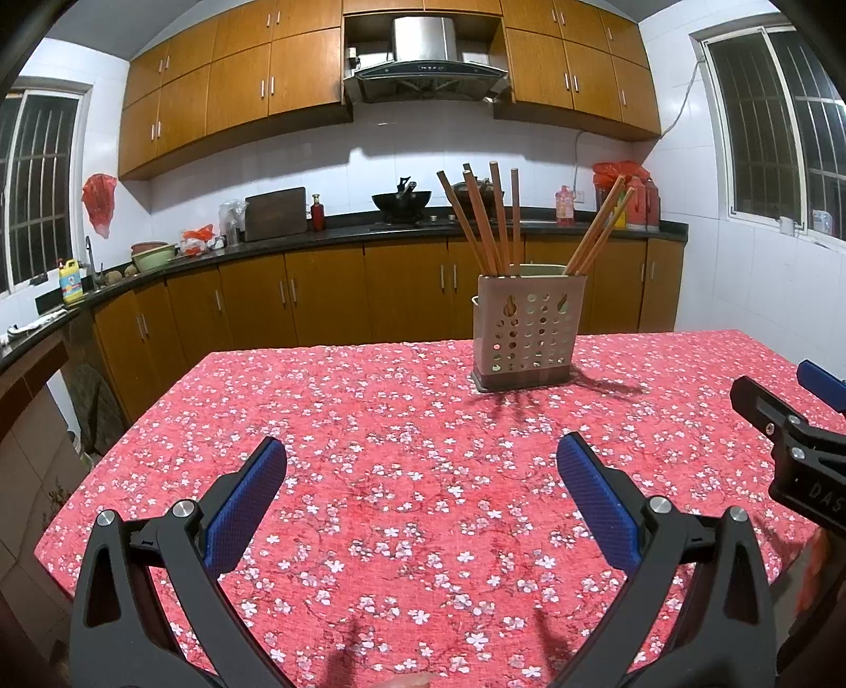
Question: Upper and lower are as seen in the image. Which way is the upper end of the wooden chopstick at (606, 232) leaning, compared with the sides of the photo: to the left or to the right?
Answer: right

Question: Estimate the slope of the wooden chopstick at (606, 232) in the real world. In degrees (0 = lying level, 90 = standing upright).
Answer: 61 degrees

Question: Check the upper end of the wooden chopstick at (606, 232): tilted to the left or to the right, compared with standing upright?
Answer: right

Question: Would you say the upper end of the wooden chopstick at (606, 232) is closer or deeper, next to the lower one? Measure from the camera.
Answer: closer

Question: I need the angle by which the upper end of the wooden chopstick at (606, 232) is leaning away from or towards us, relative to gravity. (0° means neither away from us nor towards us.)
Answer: towards by 8 degrees

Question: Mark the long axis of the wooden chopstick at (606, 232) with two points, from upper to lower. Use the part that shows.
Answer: (632, 188) and (579, 276)

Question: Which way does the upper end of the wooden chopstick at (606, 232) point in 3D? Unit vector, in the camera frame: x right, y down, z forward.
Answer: (0.30, -0.68, -0.67)

